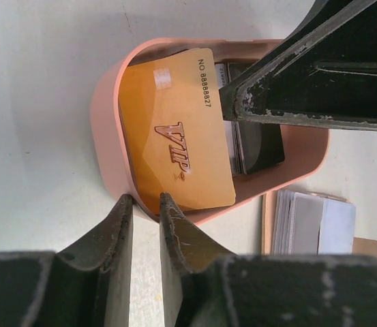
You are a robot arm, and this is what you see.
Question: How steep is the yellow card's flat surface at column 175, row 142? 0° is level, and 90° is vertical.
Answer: 39 degrees

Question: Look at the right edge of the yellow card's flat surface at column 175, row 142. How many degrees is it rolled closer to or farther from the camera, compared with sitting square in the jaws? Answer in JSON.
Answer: {"direction": "closer", "degrees": 6}

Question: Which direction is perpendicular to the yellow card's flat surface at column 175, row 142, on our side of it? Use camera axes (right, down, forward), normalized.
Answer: x=0.02, y=0.13, z=-0.99

